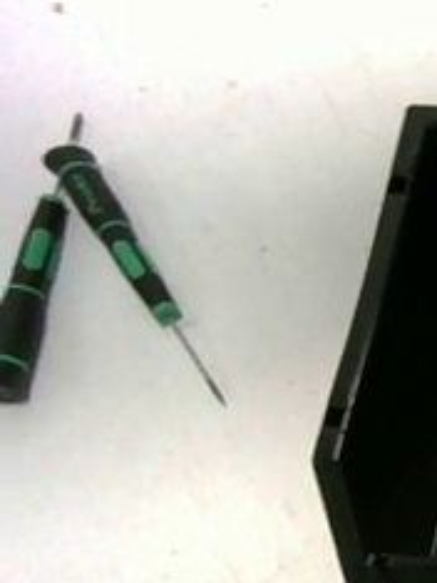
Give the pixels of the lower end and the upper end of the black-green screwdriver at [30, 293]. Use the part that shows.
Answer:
[6, 401] and [54, 183]
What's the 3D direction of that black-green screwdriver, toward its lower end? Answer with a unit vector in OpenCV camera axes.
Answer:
x=-0.16, y=0.83, z=-0.54
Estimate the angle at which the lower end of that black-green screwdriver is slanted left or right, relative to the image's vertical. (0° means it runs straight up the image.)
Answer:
12° left
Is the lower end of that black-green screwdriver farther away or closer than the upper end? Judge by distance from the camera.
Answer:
closer
